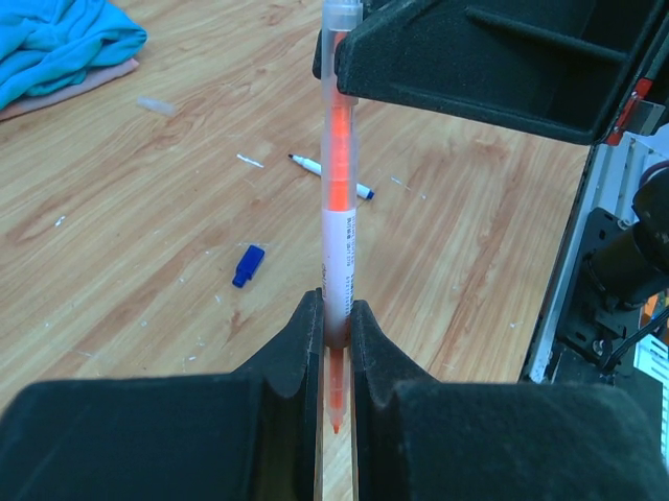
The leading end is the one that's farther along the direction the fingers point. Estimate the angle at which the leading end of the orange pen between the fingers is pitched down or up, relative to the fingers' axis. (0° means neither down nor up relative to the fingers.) 63° up
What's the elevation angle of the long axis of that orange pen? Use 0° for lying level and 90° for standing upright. 53°
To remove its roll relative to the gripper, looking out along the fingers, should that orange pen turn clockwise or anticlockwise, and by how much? Turn it 2° clockwise
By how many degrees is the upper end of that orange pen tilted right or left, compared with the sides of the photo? 1° left
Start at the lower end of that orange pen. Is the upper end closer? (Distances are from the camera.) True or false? True
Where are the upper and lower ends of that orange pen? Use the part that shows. x=333, y=0 and x=340, y=432
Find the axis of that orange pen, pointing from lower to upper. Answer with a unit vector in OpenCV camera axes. [-0.02, -0.92, -0.39]
